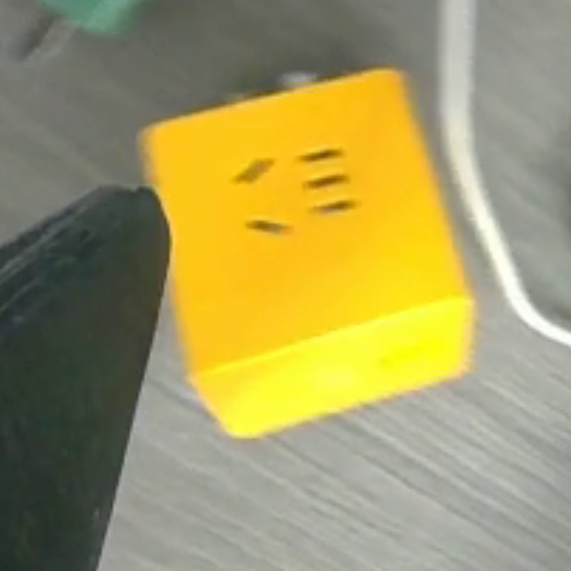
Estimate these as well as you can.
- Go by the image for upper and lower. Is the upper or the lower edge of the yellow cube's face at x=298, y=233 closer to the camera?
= Lower.
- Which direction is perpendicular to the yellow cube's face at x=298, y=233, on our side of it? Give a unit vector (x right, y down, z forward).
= (-0.06, -0.35, -0.93)
